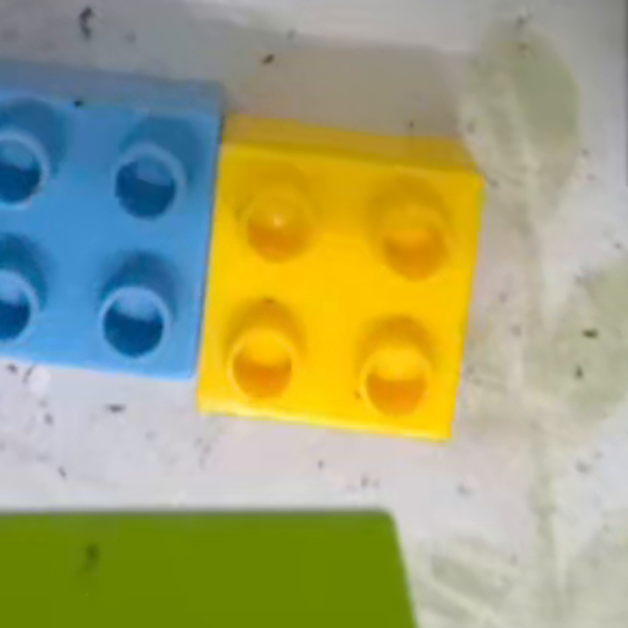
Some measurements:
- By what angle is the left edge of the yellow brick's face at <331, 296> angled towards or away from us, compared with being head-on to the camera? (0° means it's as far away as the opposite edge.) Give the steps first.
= Normal (right, down, forward): [0.05, 0.32, -0.94]
Result: 4° towards.
